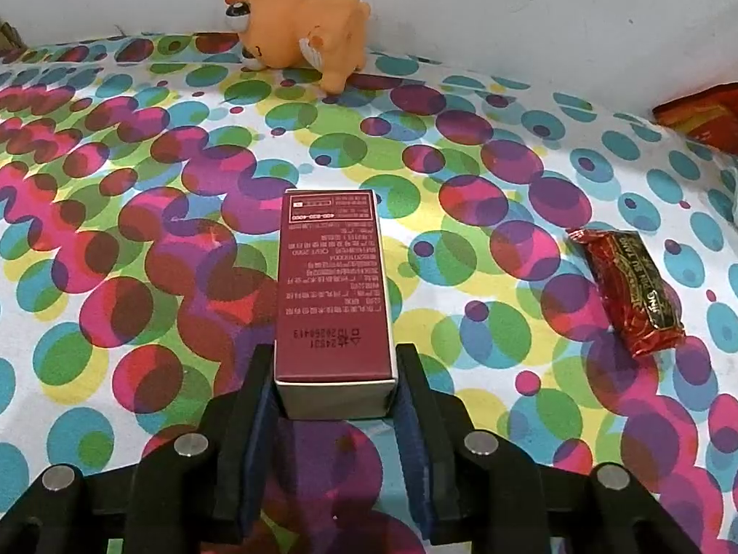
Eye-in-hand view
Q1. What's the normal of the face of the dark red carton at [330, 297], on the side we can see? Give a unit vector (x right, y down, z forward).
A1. x=0.02, y=-0.54, z=-0.84

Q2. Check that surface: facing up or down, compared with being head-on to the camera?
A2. Up

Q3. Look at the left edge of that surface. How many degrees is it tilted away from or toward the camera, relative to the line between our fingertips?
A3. 3° away from the camera

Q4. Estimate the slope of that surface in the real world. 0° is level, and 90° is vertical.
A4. 3°

